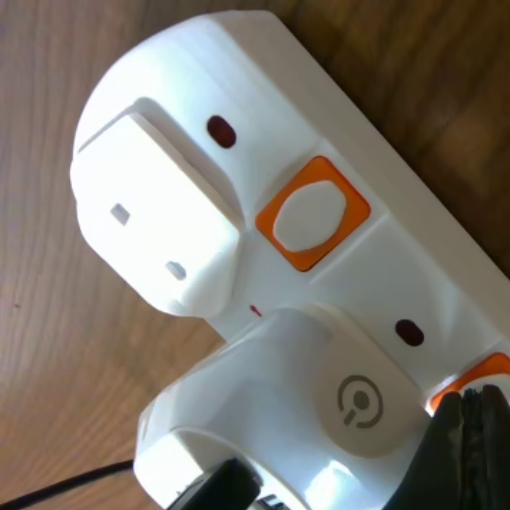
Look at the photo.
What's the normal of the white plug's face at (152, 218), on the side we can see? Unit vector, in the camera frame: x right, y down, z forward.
(-0.63, 0.47, -0.62)
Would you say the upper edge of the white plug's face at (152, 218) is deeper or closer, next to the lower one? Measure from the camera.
closer
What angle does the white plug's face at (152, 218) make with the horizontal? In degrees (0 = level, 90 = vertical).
1 deg
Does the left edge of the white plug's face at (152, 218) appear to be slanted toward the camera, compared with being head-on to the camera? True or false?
false
